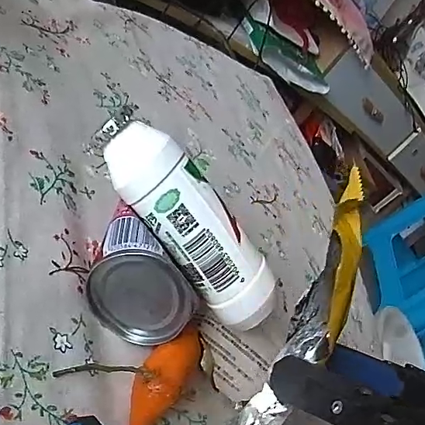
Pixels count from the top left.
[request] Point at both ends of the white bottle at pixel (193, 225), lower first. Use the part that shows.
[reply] (258, 324) and (117, 133)
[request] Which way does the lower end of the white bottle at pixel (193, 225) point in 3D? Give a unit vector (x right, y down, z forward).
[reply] (0.60, 0.76, 0.26)
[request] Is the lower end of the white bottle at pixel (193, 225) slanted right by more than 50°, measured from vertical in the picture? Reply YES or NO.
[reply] NO
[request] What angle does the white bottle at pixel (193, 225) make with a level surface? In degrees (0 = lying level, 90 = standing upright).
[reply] 7°
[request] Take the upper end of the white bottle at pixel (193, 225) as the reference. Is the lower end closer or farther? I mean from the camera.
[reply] Farther
